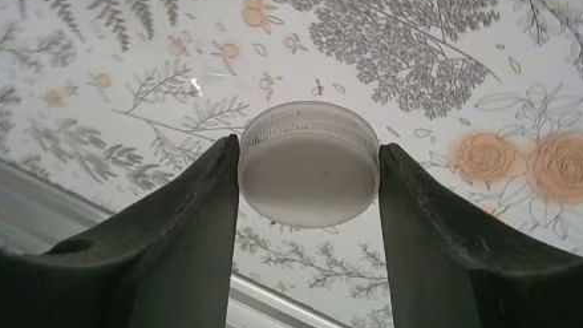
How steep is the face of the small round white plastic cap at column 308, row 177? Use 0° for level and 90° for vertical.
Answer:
21°
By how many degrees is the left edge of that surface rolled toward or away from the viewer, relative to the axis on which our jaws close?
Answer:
1° toward the viewer
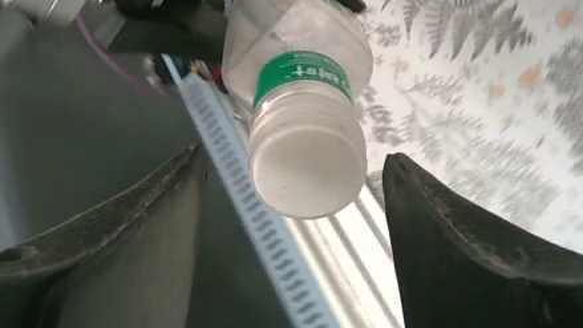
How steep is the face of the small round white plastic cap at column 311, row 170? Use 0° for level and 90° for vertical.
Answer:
49°
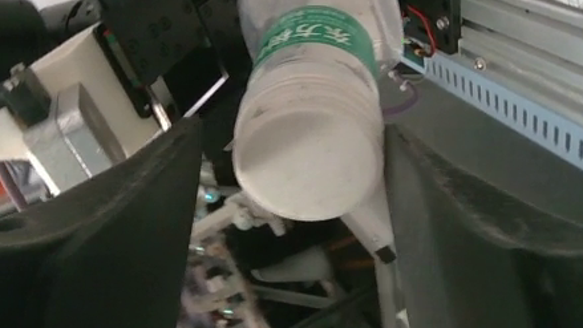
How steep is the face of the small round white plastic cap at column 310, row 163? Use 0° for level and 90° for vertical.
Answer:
61°
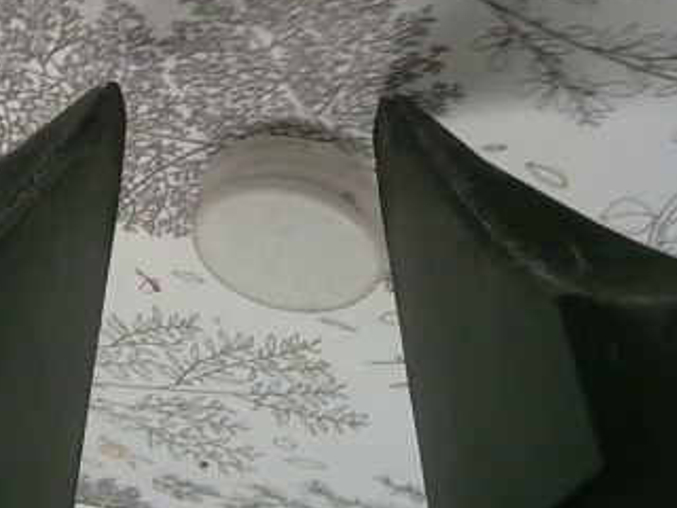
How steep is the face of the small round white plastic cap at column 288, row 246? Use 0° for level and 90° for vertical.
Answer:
3°
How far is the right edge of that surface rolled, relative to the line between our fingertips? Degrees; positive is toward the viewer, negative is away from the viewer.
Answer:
13
